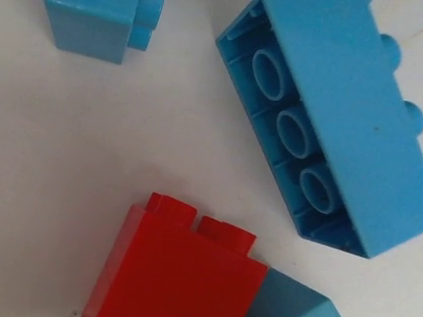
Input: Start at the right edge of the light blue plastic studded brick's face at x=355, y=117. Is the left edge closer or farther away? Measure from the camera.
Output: closer
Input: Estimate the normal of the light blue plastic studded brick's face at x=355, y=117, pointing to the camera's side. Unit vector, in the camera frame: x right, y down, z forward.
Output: x=0.26, y=-0.01, z=-0.97
